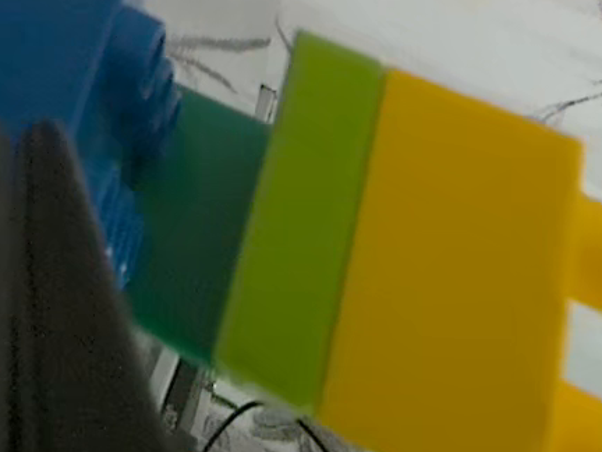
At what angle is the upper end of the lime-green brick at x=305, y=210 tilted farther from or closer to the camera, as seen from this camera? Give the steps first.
Ends: upper x=345, y=48; lower x=261, y=392
Axis, lower to upper (right, down, forward): (0.33, -0.93, 0.13)
Result: 8° farther
